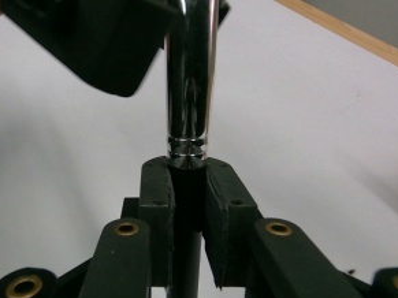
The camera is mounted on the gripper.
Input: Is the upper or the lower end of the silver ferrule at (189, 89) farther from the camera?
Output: Lower.
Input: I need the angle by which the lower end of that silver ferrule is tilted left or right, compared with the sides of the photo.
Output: Left by 3 degrees.
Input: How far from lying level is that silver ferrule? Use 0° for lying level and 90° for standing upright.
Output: 71 degrees.
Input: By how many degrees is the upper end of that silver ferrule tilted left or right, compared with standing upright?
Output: Left by 6 degrees.
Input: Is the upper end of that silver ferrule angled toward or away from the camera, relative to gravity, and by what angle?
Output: Away by 19 degrees.
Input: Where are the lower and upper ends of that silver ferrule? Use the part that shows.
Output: (185, 167) and (193, 0)
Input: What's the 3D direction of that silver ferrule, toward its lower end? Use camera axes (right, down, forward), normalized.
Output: [-0.06, 0.89, 0.45]
